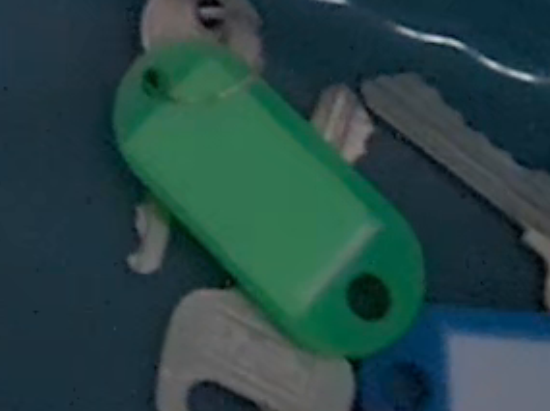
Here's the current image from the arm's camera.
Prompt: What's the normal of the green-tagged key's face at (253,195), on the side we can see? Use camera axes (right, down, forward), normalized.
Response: [0.25, -0.10, -0.96]

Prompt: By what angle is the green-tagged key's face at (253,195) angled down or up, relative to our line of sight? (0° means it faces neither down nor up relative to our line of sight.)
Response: Up by 6 degrees

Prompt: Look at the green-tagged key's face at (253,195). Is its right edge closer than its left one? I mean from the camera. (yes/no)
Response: No

